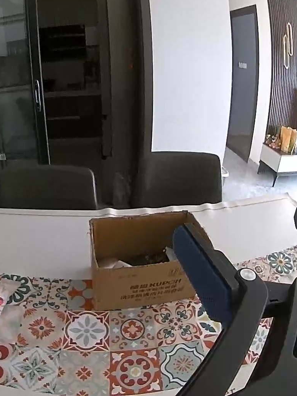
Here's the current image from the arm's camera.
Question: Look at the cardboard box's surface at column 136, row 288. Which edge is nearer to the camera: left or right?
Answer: Left

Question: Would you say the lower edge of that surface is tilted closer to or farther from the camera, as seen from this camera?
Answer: Farther

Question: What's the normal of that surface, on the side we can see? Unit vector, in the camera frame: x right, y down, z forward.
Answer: x=0.25, y=0.54, z=-0.80

